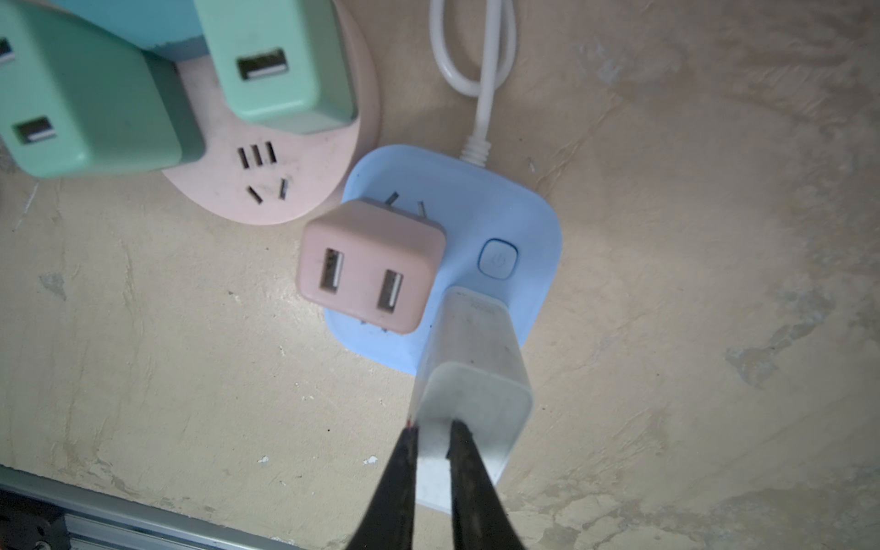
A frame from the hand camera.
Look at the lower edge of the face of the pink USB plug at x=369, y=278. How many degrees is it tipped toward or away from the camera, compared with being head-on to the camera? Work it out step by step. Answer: Normal (right, down, forward): x=-0.05, y=0.26, z=-0.96
Result: away by 16 deg
